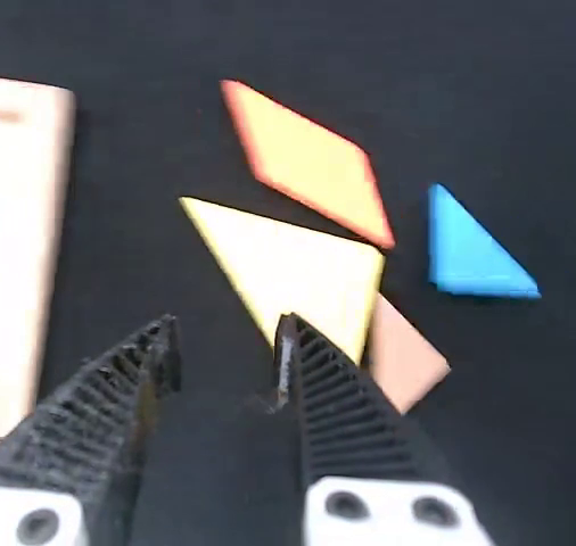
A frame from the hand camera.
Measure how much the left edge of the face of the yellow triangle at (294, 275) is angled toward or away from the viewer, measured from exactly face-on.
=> 10 degrees toward
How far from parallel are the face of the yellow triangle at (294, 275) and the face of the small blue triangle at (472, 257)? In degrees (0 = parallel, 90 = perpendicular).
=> 2 degrees
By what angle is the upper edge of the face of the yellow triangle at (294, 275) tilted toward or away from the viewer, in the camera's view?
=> 2 degrees away
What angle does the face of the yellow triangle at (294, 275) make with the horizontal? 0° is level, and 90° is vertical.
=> 2 degrees
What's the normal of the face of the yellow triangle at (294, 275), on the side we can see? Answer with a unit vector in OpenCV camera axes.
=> [0.16, -0.04, -0.99]
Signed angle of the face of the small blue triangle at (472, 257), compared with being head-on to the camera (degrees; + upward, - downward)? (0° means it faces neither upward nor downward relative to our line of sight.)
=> 6
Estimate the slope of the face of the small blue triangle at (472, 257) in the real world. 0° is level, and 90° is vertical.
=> 2 degrees
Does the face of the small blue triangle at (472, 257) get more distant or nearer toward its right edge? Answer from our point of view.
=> More distant
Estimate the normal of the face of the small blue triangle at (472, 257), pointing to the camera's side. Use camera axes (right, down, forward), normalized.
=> [0.18, -0.07, -0.98]
